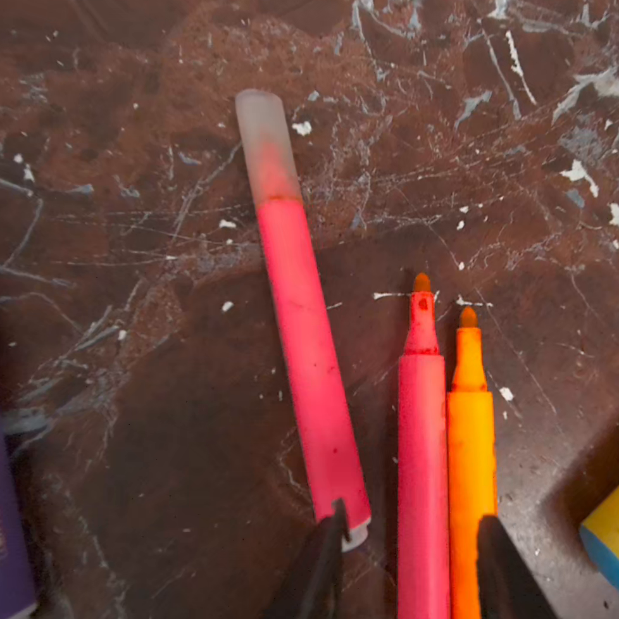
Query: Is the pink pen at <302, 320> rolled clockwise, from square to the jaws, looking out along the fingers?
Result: no
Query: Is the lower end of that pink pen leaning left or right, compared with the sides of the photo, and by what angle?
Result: 12 deg right
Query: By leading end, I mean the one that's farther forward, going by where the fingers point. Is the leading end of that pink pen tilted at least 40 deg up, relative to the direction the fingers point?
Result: yes
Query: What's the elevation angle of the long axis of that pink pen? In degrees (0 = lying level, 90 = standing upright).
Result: 1 deg
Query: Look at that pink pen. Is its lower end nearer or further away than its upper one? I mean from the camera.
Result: nearer
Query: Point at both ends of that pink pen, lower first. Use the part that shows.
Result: <350, 548> and <254, 89>
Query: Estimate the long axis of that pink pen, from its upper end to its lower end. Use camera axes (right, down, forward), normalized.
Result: [0.22, 0.96, -0.19]
